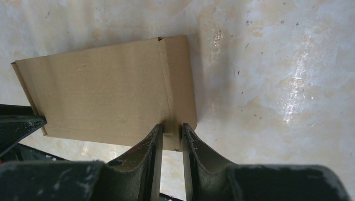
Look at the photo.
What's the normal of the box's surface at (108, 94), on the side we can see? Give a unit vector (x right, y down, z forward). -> [-0.35, 0.35, -0.87]
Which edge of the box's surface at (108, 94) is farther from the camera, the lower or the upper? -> lower
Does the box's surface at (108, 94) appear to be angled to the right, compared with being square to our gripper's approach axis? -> no
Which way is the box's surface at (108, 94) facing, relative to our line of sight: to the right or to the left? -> left
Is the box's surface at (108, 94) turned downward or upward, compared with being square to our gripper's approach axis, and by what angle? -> 27° up
